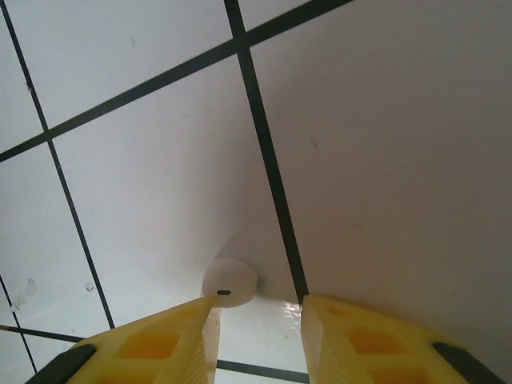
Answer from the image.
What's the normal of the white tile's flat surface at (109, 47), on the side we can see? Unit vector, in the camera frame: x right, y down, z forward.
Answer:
(-0.47, 0.23, -0.85)
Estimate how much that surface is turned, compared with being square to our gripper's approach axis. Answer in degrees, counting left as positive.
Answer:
28
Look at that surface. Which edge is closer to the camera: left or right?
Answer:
Right.
